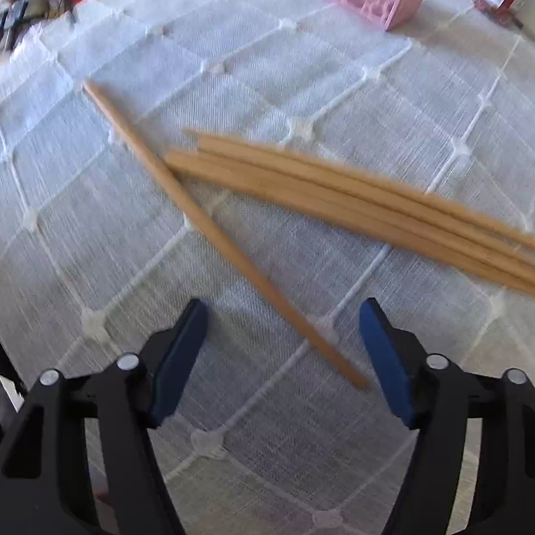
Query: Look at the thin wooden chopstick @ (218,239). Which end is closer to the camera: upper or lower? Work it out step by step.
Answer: Ends: upper (86,80); lower (367,386)
Axis, lower to upper (right, down, forward): [-0.69, -0.71, 0.11]
Result: the lower end
